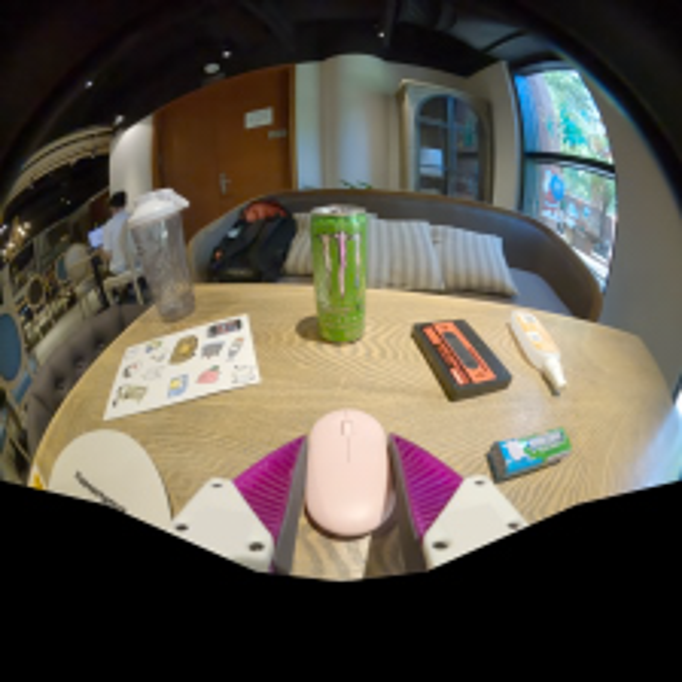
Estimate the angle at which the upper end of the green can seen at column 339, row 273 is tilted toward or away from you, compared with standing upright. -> 0 degrees.
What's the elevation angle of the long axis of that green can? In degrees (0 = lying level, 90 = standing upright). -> 89 degrees.
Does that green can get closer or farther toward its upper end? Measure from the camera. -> Closer.
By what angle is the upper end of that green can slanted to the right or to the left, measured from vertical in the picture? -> Left by 2 degrees.
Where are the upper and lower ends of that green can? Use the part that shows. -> column 337, row 205 and column 341, row 342
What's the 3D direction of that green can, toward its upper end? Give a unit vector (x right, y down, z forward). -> [-0.02, -0.81, -0.59]
